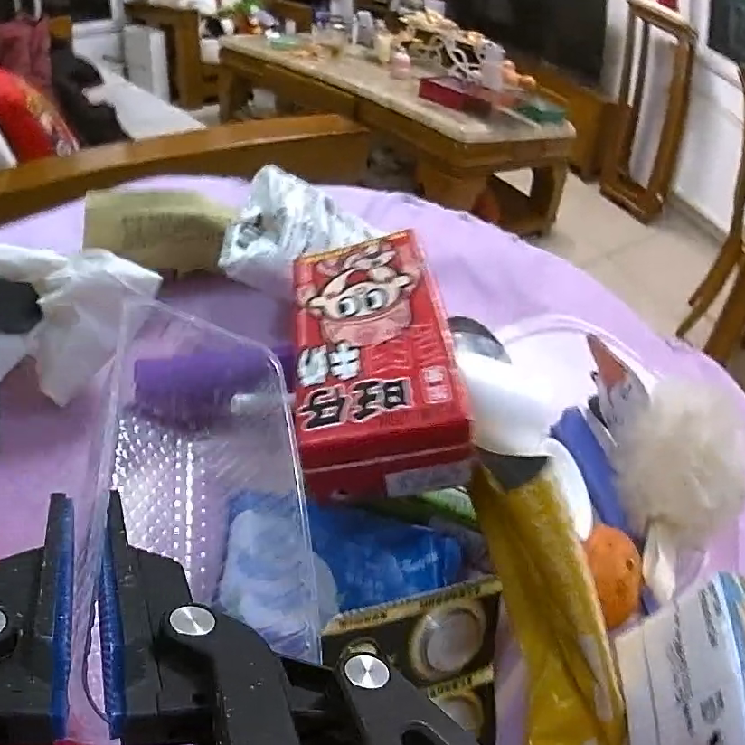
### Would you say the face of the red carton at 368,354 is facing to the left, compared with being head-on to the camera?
yes

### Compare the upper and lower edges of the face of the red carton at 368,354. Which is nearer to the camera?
lower

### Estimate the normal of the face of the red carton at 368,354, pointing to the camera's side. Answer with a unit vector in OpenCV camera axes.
(-0.17, -0.70, -0.69)

